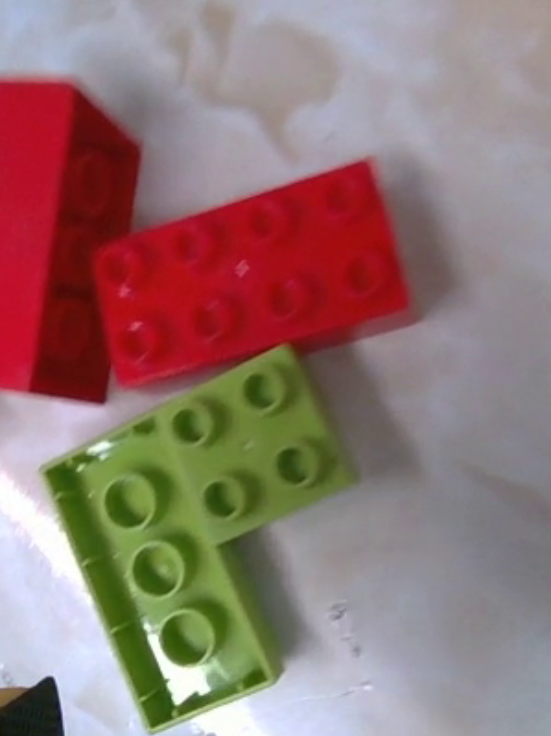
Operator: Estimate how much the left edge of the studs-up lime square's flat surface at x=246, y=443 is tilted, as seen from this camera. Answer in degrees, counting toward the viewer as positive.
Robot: -13
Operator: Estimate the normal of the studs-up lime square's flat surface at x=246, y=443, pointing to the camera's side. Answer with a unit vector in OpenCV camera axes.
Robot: [-0.19, -0.13, -0.97]
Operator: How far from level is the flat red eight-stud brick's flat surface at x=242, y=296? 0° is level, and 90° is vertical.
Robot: 1°
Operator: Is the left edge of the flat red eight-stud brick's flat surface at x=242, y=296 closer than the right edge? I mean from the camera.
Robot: no
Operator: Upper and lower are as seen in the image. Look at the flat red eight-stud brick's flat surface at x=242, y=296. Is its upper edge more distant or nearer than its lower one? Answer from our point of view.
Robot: more distant
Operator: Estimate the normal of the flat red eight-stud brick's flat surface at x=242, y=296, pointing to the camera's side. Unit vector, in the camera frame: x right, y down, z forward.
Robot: [-0.22, -0.12, -0.97]
